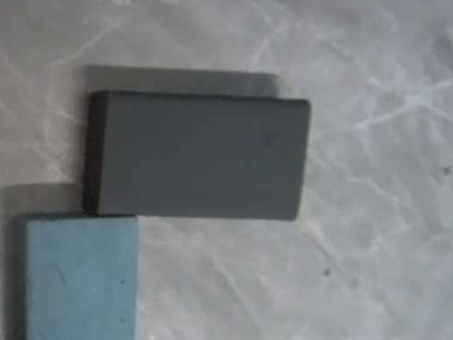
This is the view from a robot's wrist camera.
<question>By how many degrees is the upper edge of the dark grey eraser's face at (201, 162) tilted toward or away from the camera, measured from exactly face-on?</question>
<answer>6° toward</answer>
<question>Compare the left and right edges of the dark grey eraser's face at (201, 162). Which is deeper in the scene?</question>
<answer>right</answer>
